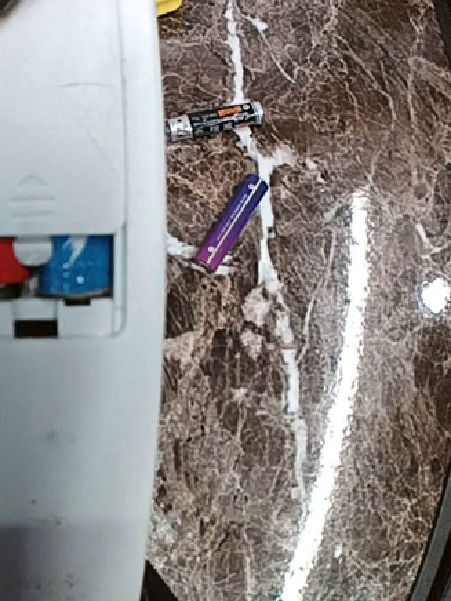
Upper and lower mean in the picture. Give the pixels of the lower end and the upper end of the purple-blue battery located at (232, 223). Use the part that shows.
(202, 266) and (261, 179)
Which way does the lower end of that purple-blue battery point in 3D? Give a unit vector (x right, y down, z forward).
[-0.57, 0.80, -0.18]
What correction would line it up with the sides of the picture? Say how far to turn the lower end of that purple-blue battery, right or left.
turn it right by 34 degrees
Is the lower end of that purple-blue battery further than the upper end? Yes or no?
no
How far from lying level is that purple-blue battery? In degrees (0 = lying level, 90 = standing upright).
0 degrees
